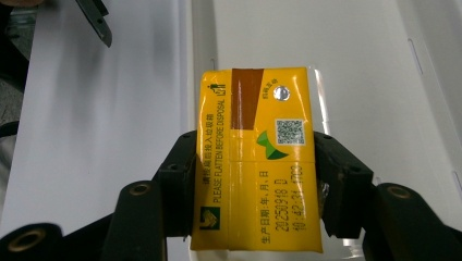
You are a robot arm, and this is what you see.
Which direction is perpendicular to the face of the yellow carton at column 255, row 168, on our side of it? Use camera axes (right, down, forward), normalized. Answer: x=0.00, y=-0.29, z=-0.96
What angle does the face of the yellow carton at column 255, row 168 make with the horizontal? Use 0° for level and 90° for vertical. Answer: 4°
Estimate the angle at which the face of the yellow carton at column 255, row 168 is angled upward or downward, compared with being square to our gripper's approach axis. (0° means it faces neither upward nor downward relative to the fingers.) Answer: 35° upward
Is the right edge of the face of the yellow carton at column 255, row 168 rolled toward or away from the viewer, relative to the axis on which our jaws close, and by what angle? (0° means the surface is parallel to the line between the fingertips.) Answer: 1° toward the viewer
